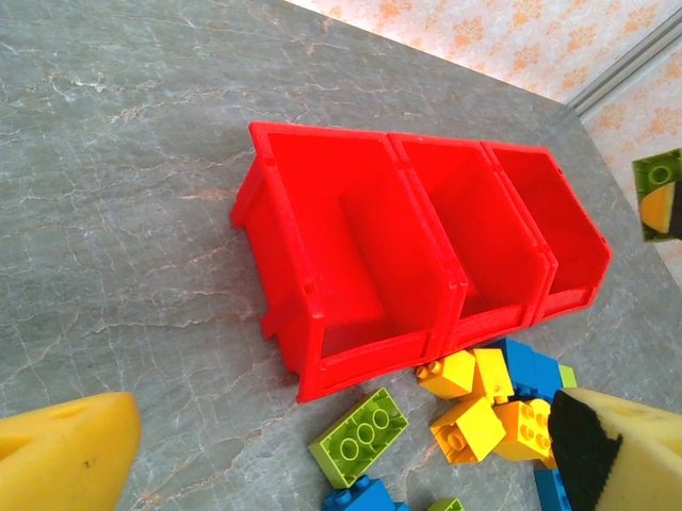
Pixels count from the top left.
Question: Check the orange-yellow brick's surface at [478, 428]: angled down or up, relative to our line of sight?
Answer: Up

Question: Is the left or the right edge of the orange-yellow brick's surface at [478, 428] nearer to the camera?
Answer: Left

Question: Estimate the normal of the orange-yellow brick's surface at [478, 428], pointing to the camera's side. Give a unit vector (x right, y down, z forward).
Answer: (0.44, -0.47, -0.76)

